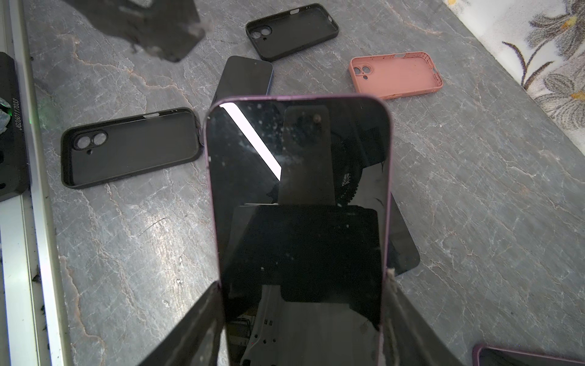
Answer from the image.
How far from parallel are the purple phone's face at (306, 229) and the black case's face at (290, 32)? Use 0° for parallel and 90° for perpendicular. 28°
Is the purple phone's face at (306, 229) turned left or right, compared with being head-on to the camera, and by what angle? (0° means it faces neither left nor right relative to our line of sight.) 0°
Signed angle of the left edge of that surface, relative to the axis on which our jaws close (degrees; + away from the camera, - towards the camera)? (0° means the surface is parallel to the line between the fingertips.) 2
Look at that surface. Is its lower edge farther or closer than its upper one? farther
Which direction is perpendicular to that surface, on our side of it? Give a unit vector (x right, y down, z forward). (-0.06, 0.17, -0.98)
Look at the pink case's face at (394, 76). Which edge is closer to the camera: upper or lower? lower
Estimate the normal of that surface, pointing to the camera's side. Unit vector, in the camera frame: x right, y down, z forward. (0.06, -0.31, -0.95)
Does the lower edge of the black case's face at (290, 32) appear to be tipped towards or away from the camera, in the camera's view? towards
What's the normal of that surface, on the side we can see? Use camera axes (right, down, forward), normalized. (0.05, -0.30, -0.95)
